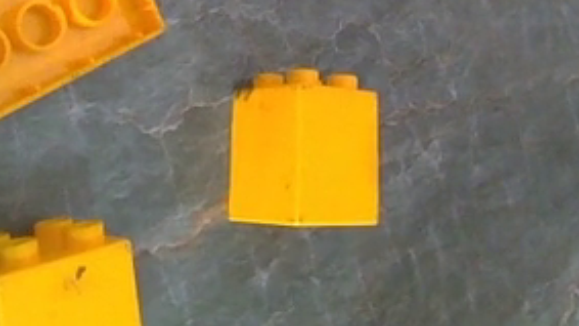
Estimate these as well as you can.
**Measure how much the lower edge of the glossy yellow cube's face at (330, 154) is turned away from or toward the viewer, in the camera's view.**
toward by 1°

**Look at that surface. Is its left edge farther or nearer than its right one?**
nearer

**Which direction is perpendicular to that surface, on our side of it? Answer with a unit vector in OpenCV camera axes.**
(0.61, 0.00, -0.79)

